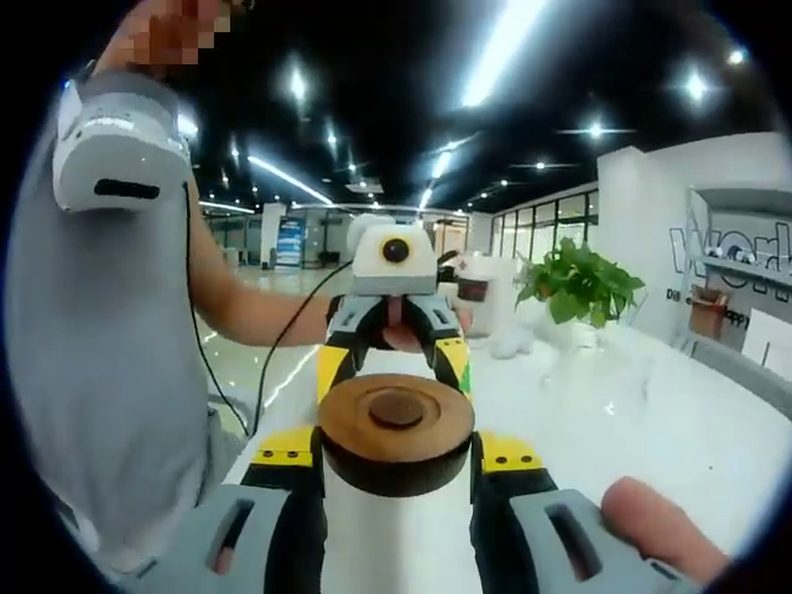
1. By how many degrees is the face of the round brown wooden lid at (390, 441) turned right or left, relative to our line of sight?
0 deg.
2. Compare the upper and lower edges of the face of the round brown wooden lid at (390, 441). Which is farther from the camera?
Upper.
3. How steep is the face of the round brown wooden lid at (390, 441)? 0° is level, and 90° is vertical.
8 deg.
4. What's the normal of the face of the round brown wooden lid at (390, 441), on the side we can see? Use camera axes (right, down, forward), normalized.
[0.02, -0.95, -0.32]
